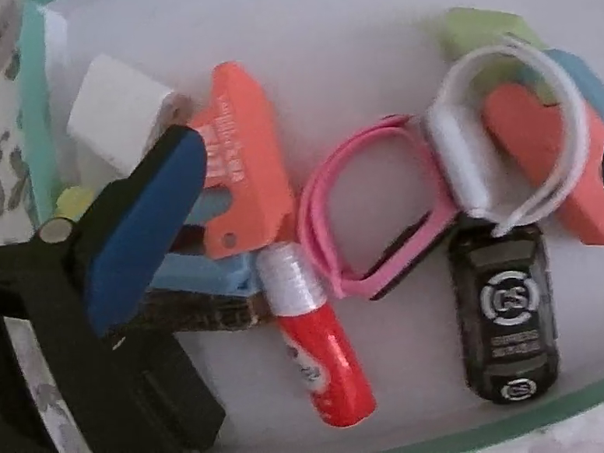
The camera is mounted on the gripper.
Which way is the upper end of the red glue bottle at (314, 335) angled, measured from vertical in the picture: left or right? left
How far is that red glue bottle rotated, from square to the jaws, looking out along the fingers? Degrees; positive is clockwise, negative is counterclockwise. -27
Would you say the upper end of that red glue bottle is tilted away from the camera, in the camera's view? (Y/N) N
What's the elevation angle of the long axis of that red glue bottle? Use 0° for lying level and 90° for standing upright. 5 deg
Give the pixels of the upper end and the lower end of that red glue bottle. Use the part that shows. (270, 244) and (363, 421)
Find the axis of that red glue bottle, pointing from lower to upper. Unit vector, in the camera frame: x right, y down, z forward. (-0.37, -0.93, -0.08)
